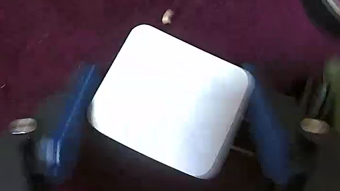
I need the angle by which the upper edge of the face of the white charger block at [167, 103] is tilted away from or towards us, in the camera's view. 4 degrees away
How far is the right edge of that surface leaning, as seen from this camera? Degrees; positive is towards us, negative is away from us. -1
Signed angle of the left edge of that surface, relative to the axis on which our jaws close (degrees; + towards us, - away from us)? 0
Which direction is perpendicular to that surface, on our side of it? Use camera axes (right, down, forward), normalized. (0.03, -0.10, -0.99)
